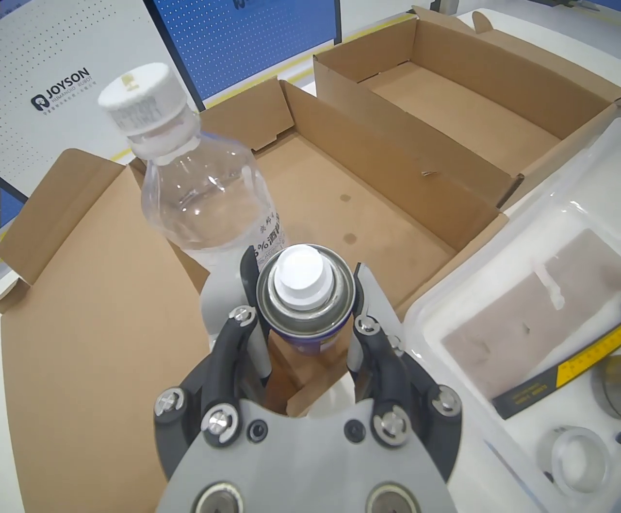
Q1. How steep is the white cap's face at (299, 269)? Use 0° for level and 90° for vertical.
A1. 5 degrees

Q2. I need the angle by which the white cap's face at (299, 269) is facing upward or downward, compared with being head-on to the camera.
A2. 21 degrees upward

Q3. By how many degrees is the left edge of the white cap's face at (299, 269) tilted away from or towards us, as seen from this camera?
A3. 7 degrees away from us

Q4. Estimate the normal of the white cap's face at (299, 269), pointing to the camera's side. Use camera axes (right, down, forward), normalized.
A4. (-0.07, -0.40, -0.91)

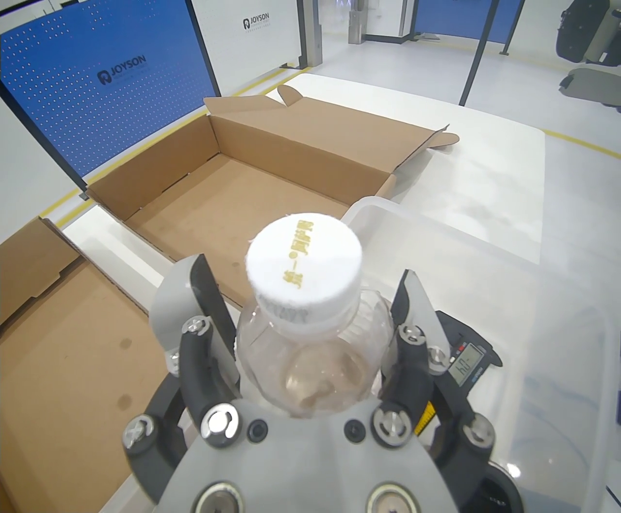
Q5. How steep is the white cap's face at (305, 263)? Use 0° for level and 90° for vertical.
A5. 1 degree

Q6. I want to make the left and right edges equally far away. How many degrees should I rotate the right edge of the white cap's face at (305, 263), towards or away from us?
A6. turn it 4 degrees away from us

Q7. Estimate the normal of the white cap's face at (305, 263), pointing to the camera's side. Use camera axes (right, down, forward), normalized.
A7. (-0.04, -0.58, -0.82)

